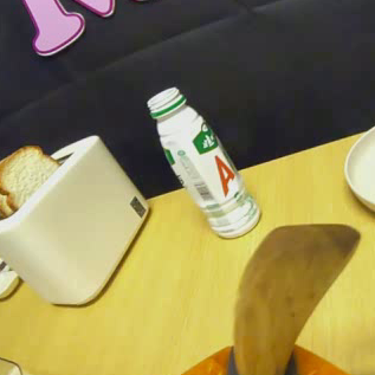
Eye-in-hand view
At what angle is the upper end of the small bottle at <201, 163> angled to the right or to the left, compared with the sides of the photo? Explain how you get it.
Ends: upper <159, 93>; lower <245, 232>
Result: To the left by 32 deg

